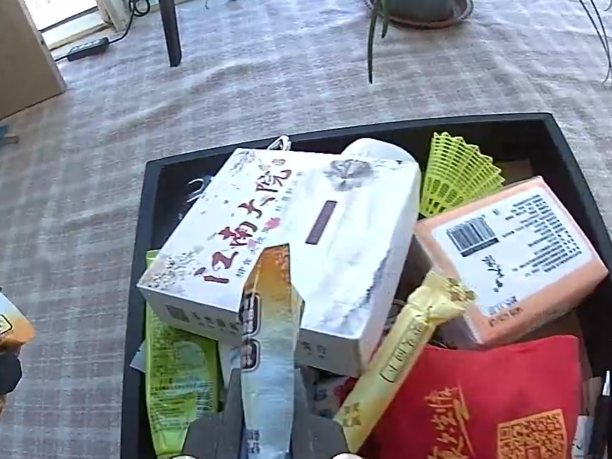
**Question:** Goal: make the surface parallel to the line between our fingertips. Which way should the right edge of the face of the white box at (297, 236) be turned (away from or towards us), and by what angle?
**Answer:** turn it away from us by 14°

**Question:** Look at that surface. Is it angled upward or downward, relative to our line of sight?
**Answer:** up

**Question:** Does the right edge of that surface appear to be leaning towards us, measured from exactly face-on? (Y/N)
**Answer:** Y

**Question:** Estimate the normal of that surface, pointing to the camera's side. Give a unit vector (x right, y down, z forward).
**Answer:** x=-0.18, y=-0.71, z=-0.68

